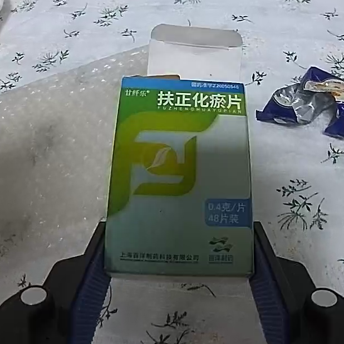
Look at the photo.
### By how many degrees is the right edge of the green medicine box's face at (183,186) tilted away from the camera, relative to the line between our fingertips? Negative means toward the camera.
0

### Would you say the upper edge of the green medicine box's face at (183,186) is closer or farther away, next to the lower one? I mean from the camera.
farther away

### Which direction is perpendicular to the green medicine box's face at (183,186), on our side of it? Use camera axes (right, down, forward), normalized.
x=-0.02, y=-0.37, z=-0.93

